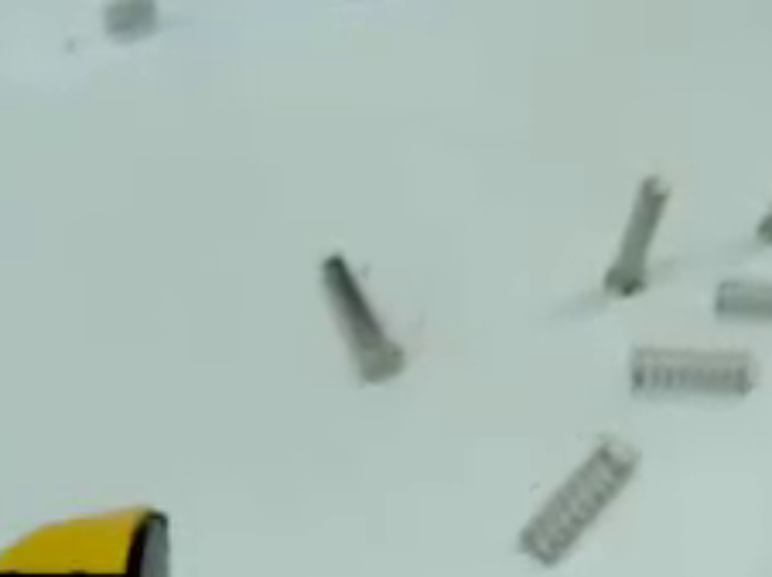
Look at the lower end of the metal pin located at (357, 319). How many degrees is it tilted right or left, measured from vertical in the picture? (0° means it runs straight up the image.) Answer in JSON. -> {"direction": "right", "degrees": 27}
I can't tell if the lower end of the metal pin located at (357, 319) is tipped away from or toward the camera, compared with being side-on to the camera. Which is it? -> toward
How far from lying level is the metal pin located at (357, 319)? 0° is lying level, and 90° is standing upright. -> 3 degrees
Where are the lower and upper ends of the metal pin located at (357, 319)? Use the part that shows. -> (388, 378) and (328, 260)
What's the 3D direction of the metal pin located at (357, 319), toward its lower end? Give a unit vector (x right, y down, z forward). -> x=0.40, y=0.72, z=-0.56
